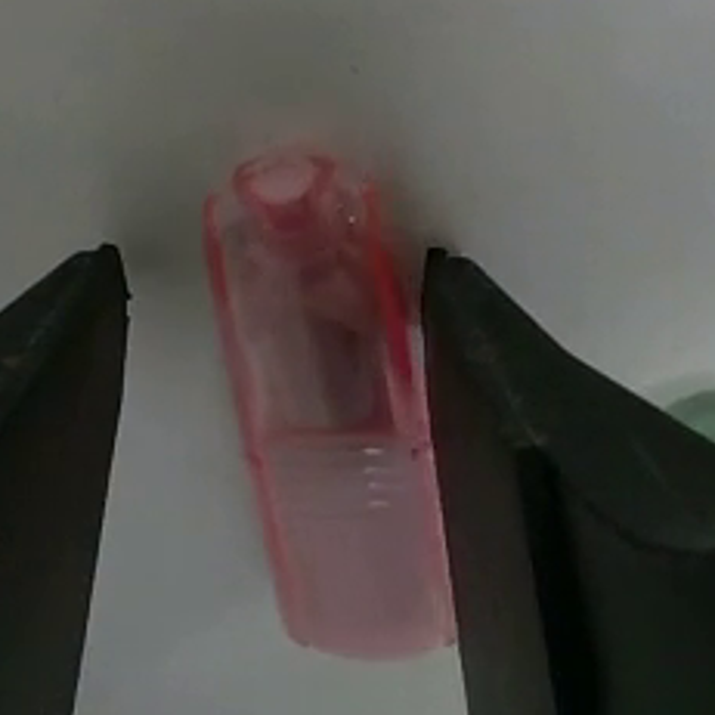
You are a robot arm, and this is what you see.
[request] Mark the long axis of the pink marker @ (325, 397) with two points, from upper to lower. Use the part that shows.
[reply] (280, 152) and (374, 662)
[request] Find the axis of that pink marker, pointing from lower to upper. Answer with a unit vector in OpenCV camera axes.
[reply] x=-0.12, y=-0.76, z=-0.64
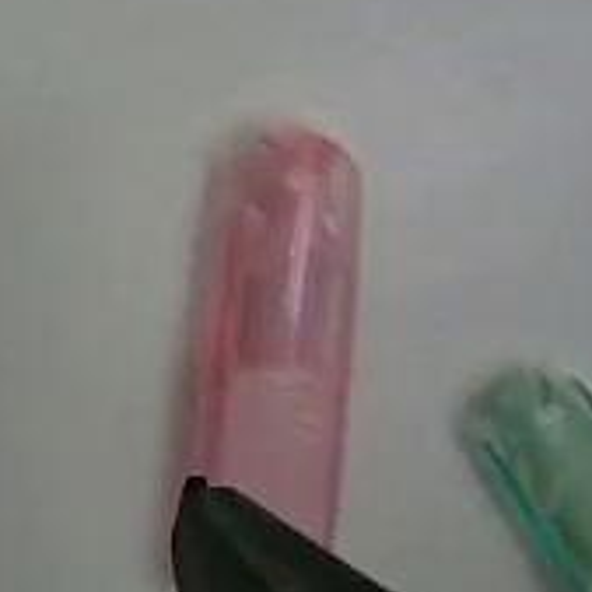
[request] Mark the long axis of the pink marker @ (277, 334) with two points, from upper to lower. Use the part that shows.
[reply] (288, 127) and (266, 541)
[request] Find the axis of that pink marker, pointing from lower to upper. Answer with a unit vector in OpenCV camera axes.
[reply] x=0.05, y=-0.96, z=-0.28
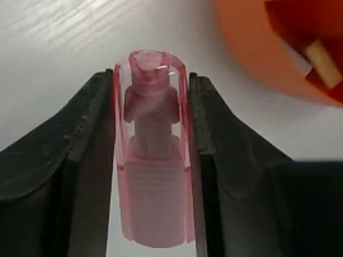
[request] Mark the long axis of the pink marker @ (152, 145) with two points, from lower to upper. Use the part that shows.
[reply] (158, 248) and (146, 50)
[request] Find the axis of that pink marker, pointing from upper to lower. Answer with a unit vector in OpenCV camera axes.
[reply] x=0.03, y=0.74, z=0.68
